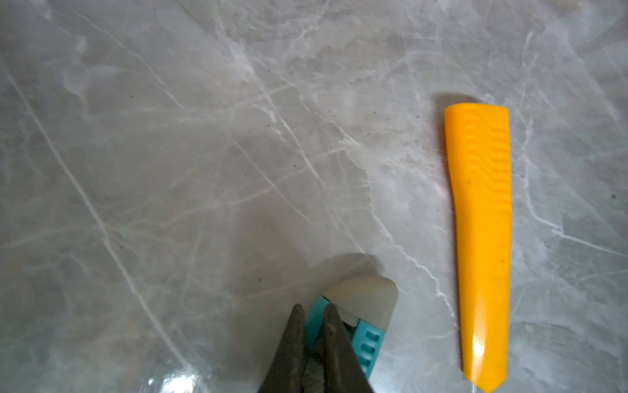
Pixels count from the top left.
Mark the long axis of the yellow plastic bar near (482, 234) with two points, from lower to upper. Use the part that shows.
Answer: (487, 392) and (478, 99)
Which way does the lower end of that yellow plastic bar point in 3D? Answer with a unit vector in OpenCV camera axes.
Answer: [0.00, 1.00, -0.03]
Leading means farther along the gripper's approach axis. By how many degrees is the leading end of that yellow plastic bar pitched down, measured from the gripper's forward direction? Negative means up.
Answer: -61
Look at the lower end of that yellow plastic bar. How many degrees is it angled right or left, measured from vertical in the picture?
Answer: right by 2°
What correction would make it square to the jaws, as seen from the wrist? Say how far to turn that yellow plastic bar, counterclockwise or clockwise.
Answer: 0°
